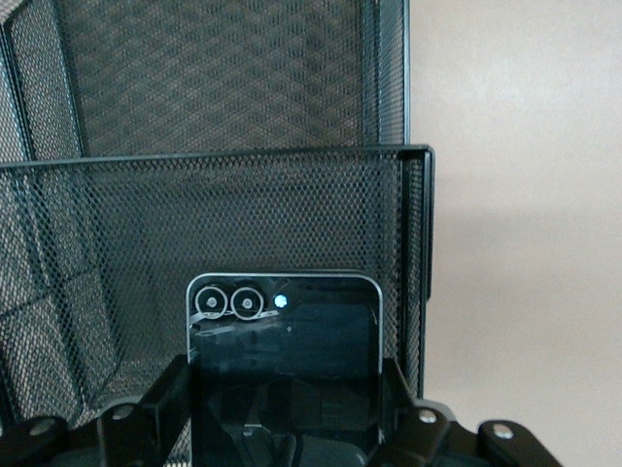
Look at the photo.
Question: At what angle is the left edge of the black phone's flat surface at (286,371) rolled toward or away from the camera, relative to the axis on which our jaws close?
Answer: 3° away

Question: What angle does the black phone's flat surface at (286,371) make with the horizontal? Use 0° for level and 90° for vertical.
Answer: 13°

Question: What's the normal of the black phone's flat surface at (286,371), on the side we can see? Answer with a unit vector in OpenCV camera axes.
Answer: [-0.05, 0.03, -1.00]

